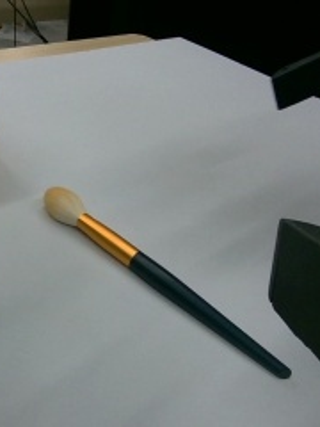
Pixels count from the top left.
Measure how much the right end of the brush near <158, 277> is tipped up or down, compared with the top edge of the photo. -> down by 38°
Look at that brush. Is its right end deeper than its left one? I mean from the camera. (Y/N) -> N
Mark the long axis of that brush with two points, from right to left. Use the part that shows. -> <288, 377> and <46, 191>
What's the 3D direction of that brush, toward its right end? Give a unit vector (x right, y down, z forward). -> [0.79, 0.54, -0.29]
